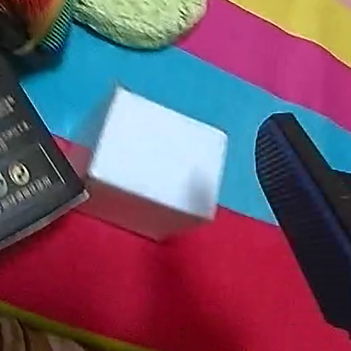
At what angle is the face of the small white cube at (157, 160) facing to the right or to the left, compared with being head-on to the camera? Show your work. Normal (right, down, forward): [0.49, -0.21, -0.85]
Result: 28 degrees to the right
